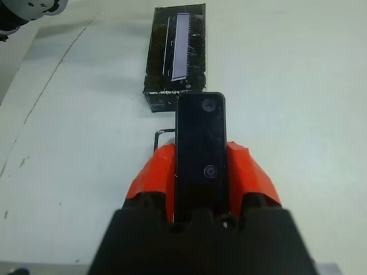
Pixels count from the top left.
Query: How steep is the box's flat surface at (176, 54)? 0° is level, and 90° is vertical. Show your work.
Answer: Normal (right, down, forward): (-0.16, -0.49, -0.85)
Up: (-0.17, -0.47, -0.87)
Result: 2 deg
